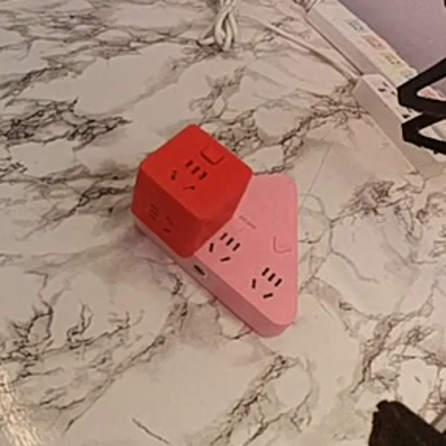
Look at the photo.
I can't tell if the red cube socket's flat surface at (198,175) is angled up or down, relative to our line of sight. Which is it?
up
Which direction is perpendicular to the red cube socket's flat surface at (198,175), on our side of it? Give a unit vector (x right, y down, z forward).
(0.23, -0.48, -0.85)
